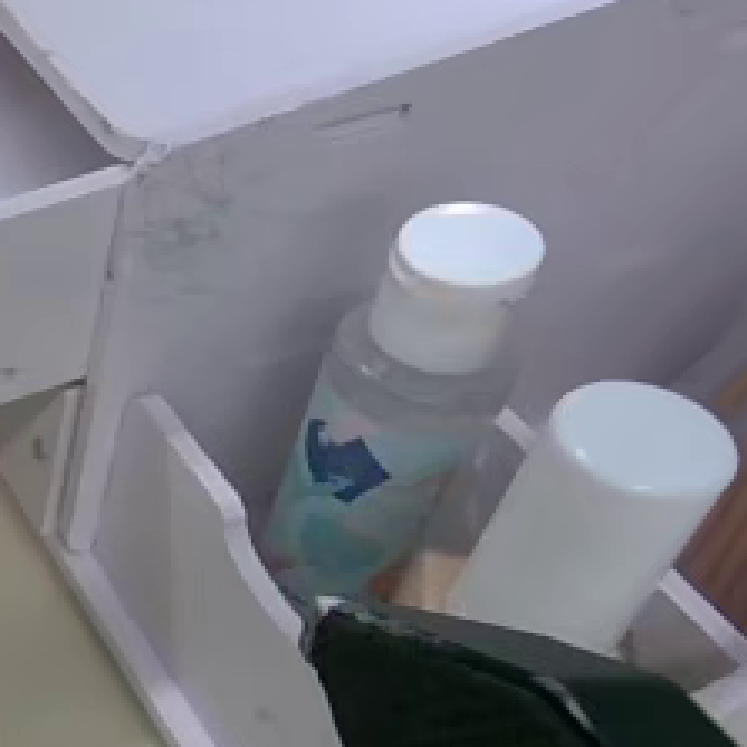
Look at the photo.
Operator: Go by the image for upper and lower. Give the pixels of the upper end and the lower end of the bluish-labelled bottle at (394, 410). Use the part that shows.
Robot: (489, 205) and (305, 600)
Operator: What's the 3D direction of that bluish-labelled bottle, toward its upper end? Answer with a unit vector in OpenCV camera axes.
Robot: (0.31, -0.80, -0.52)
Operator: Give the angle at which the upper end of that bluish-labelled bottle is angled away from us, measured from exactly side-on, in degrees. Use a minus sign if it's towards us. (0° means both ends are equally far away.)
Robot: -33
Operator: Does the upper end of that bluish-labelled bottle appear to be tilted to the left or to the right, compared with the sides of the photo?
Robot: Right
